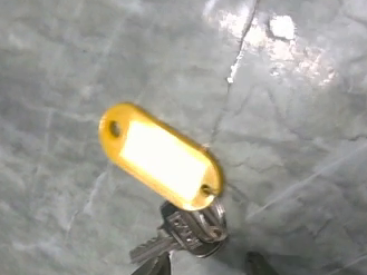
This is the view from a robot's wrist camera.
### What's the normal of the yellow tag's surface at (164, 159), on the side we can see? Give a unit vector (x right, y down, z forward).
(-0.51, 0.21, -0.83)

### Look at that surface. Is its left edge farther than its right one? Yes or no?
Yes

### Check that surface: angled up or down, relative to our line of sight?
Down

